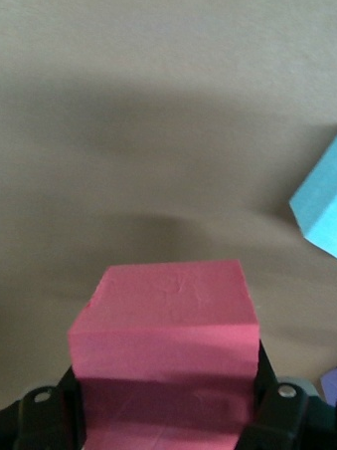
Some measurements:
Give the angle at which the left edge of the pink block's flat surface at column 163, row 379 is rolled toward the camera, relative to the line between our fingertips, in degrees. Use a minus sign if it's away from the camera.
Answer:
0
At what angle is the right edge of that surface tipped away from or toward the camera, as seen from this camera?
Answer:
5° toward
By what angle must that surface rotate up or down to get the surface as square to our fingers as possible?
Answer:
turn it 6° up
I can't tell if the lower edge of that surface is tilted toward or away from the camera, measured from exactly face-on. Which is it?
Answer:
away
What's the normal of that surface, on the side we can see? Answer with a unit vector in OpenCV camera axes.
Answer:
(-0.07, 0.26, -0.96)
